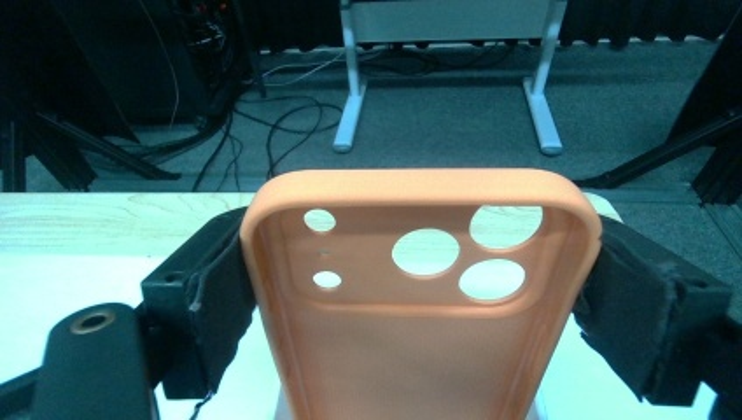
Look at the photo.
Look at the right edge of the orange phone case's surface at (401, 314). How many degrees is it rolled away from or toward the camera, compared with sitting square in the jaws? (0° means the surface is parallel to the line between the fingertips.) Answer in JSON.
{"direction": "toward", "degrees": 3}
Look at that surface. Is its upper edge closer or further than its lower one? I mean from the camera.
closer
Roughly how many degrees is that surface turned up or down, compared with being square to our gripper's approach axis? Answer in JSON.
{"direction": "down", "degrees": 11}
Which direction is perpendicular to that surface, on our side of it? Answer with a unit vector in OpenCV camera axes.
(-0.05, 0.48, -0.88)
